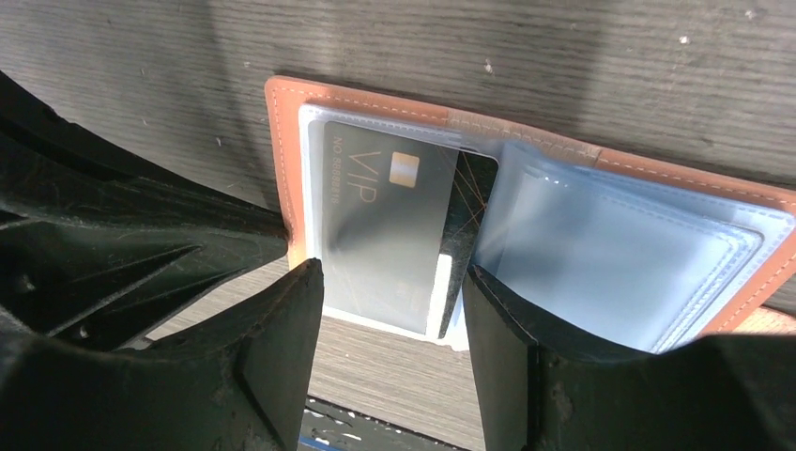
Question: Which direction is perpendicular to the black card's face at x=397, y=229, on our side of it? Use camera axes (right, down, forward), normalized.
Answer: [-0.30, 0.56, -0.77]

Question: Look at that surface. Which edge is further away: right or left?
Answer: left

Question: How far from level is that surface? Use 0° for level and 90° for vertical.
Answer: 1°

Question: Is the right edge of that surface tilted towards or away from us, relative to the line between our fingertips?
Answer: towards

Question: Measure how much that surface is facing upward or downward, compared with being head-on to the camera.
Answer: down by 37°

